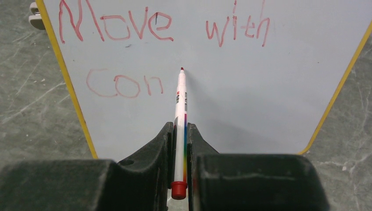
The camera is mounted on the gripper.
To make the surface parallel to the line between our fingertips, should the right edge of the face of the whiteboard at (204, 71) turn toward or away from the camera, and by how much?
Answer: Turn it 7 degrees toward the camera
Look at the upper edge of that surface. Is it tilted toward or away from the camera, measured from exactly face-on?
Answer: Toward
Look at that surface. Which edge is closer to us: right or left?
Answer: Left
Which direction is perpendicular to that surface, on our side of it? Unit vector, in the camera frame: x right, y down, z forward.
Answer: x=0.10, y=0.55, z=-0.83
